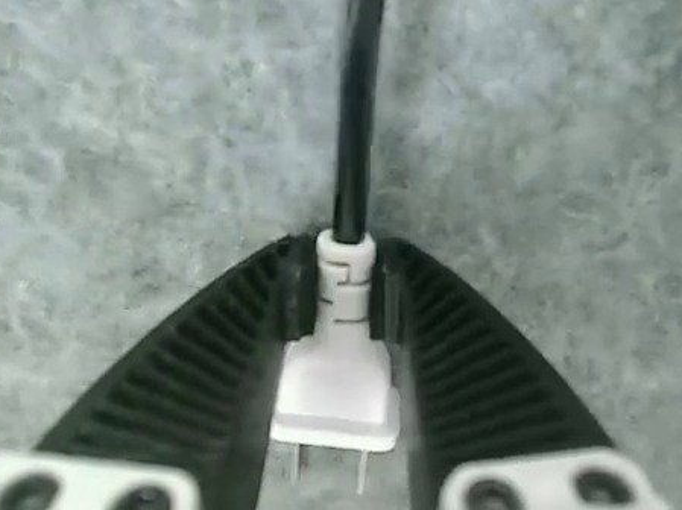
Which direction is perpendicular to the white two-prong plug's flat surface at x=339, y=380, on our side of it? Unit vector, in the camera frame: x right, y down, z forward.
(-0.06, 0.42, -0.91)
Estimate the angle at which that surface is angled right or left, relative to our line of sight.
4 degrees left.
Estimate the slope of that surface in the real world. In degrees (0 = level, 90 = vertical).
6 degrees.
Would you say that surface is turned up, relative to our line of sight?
No.
